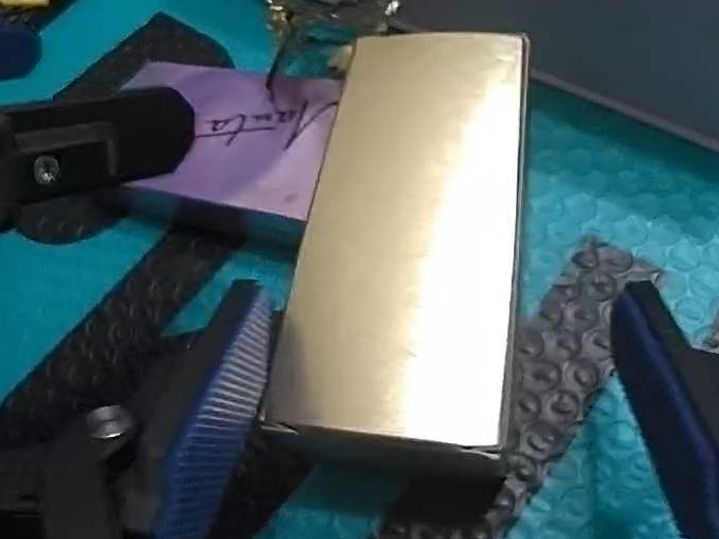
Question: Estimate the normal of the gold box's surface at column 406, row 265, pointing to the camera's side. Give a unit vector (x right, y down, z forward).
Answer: [-0.24, -0.45, -0.86]

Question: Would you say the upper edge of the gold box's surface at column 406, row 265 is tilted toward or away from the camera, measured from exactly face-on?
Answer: away from the camera

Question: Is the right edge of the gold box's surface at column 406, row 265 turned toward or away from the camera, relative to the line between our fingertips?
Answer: toward the camera

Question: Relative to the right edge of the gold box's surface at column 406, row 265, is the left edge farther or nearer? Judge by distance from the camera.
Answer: farther

